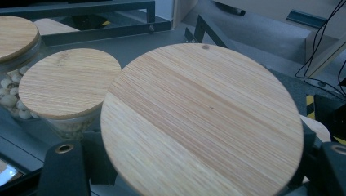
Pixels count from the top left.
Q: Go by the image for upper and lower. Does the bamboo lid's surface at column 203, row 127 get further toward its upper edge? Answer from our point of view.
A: Yes
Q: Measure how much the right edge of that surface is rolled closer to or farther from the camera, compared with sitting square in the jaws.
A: 0 deg
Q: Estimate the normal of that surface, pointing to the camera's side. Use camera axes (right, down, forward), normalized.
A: (0.01, -0.56, -0.83)
